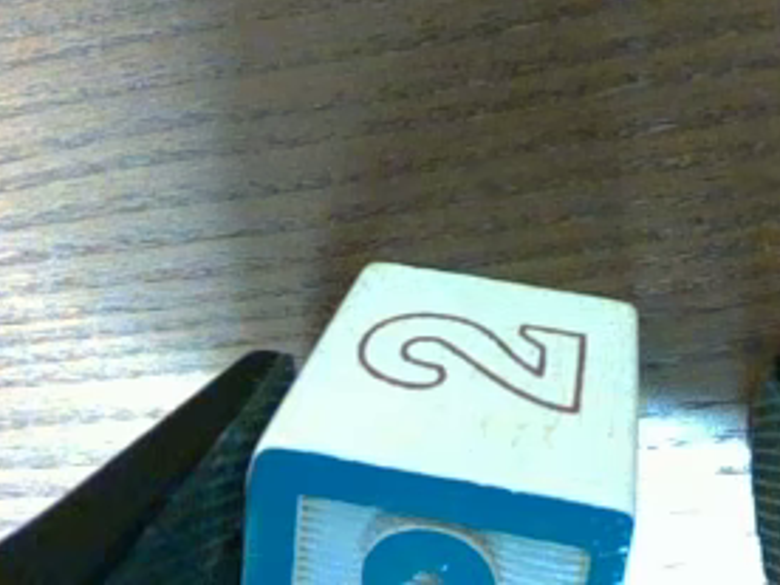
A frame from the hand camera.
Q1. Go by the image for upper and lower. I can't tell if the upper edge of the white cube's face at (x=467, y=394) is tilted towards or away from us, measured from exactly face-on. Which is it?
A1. Away from us

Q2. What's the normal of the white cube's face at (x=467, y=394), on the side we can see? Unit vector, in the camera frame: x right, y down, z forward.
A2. [0.06, -0.85, -0.52]

